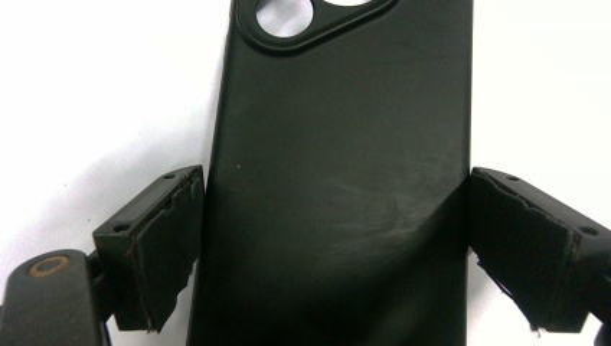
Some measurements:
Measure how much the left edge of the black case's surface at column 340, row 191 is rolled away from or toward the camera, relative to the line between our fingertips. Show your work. Normal (right, down, forward): (-0.04, -0.12, -0.99)
Line between the fingertips: (1.00, 0.00, 0.00)
Result: 3° away from the camera
